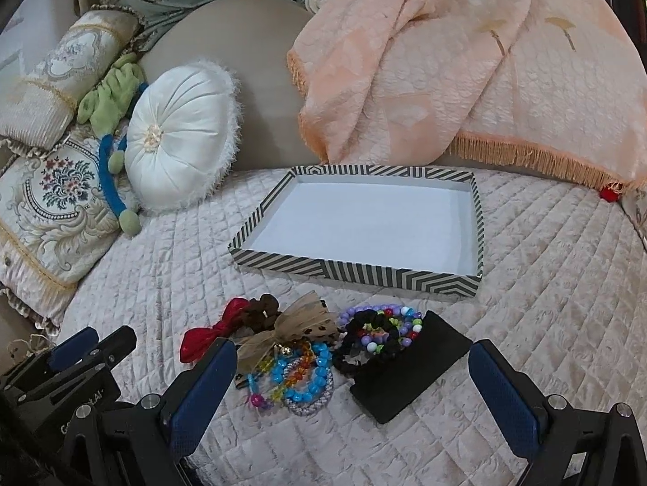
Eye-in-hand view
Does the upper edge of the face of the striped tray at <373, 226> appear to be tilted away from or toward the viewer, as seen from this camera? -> Away from the viewer.
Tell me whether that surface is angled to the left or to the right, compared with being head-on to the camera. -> To the left.
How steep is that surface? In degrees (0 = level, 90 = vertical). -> 1°.
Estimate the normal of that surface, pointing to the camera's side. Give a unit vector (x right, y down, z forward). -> (-0.21, -0.73, -0.65)
